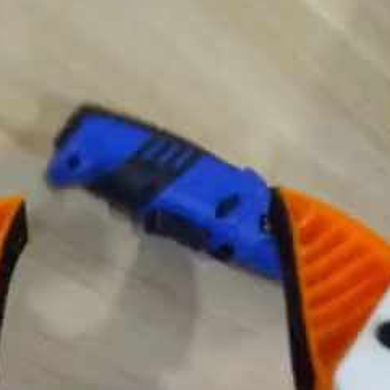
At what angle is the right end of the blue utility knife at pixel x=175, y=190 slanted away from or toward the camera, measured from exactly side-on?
away from the camera by 21°
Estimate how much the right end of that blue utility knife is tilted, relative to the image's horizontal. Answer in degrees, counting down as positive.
30
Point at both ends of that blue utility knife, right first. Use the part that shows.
x=292, y=257 and x=63, y=126
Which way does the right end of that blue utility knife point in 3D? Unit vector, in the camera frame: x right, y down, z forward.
x=0.80, y=0.46, z=0.38
